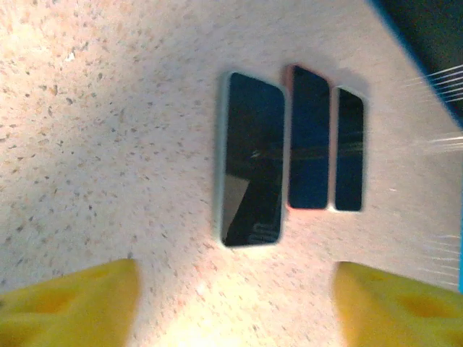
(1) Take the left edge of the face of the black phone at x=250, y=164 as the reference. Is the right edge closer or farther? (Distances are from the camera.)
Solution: farther
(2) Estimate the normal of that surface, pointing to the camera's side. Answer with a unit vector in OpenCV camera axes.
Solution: [0.59, -0.03, -0.81]
